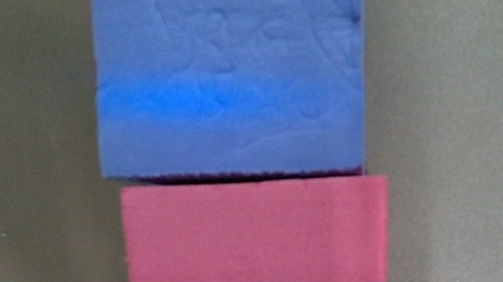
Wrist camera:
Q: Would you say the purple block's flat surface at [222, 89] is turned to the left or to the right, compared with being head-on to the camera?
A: left
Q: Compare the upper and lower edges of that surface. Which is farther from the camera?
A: upper
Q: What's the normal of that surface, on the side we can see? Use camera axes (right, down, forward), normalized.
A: (-0.17, -0.18, -0.97)
